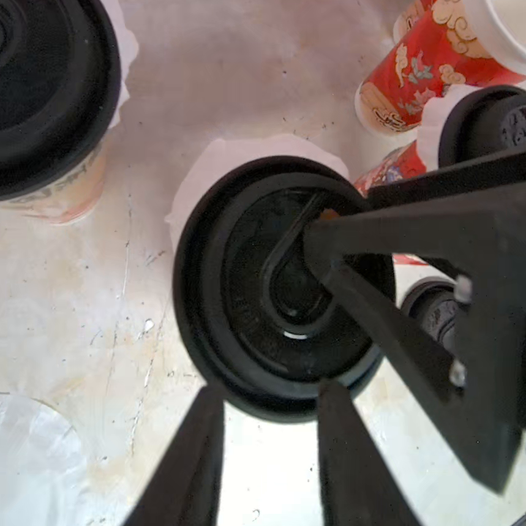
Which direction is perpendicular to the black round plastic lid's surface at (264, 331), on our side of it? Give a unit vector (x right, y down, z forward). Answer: x=0.29, y=-0.08, z=-0.95
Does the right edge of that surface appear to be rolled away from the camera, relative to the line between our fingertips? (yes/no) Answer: Yes.
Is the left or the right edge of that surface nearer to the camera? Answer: Left.
